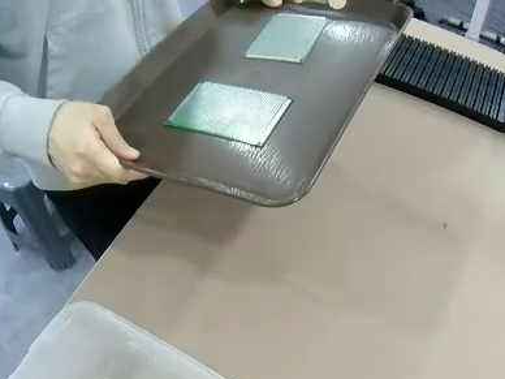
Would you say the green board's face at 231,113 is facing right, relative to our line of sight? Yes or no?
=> No
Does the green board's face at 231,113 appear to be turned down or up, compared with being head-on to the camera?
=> Up
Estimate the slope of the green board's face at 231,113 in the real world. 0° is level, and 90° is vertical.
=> 10 deg
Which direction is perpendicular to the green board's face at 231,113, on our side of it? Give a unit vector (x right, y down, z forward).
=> (-0.19, -0.64, -0.75)
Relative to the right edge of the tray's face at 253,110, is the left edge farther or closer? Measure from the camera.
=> Farther
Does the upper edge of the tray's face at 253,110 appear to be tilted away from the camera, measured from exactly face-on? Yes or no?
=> Yes
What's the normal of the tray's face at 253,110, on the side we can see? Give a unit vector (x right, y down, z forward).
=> (-0.19, -0.64, -0.75)
